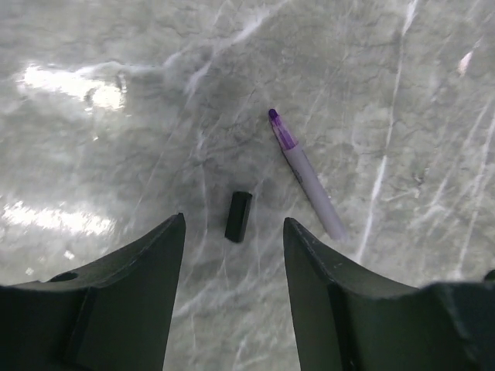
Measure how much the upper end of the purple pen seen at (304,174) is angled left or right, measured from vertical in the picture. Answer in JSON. {"direction": "left", "degrees": 30}
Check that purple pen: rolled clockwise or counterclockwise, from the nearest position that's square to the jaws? counterclockwise
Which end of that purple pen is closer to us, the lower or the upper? upper
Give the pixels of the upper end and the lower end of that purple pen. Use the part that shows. (268,110) and (341,239)
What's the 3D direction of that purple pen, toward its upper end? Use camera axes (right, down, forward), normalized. [-0.52, -0.77, -0.38]
